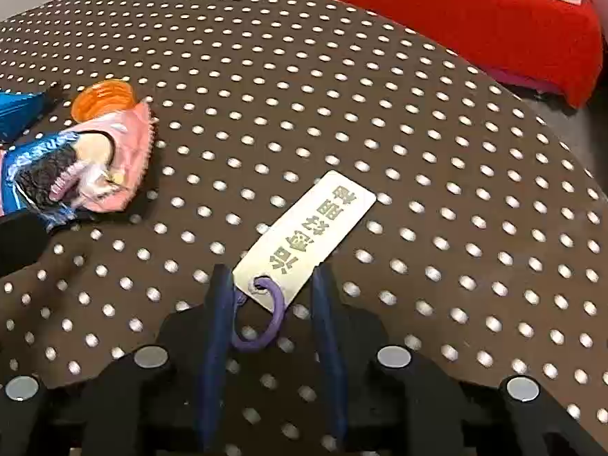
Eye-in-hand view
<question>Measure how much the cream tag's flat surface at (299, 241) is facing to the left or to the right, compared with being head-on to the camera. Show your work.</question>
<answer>Normal (right, down, forward): [-0.04, -0.50, -0.87]
Result: left by 3 deg</answer>
